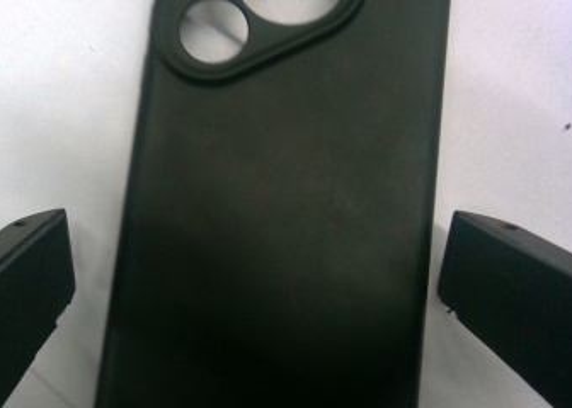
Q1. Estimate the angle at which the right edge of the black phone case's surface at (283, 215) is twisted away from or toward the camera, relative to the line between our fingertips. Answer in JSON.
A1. {"direction": "toward", "degrees": 4}

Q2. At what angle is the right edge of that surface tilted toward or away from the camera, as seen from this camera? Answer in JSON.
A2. {"direction": "away", "degrees": 6}

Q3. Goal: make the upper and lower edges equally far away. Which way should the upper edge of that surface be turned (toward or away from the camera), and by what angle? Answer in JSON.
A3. {"turn": "toward", "degrees": 2}

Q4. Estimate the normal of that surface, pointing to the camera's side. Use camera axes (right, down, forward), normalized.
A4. [0.12, -0.06, -0.99]

